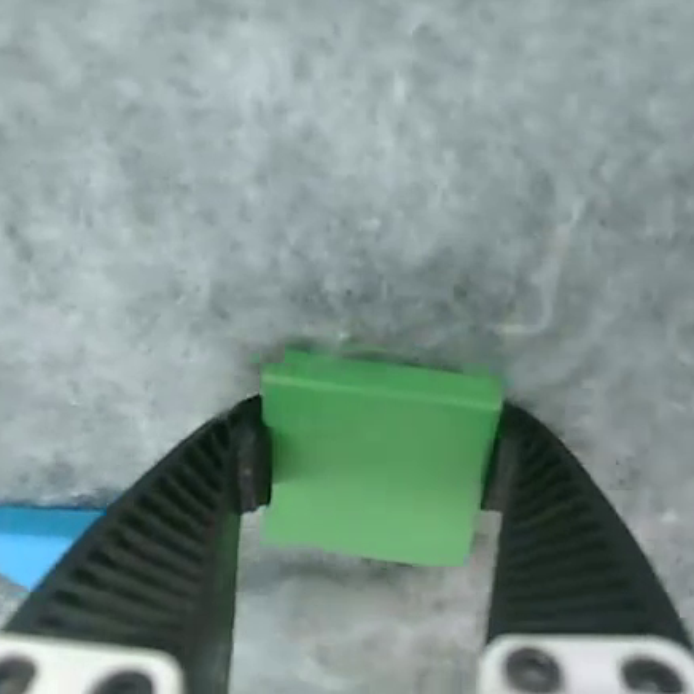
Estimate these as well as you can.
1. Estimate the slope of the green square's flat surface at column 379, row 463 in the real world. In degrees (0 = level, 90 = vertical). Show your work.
Normal (right, down, forward): (-0.13, 0.52, -0.84)
Up: (-0.07, 0.50, -0.86)
Result: 4°
